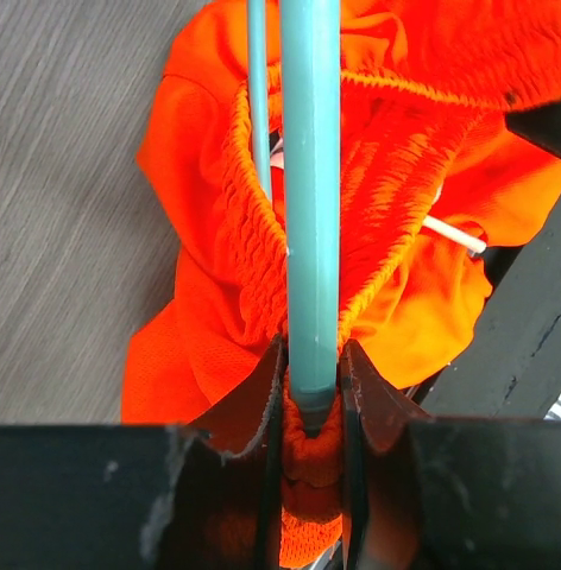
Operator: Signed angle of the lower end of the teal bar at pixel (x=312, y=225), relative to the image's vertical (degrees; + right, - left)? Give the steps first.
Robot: Ends: lower (x=310, y=428); upper (x=314, y=0)
Result: 0
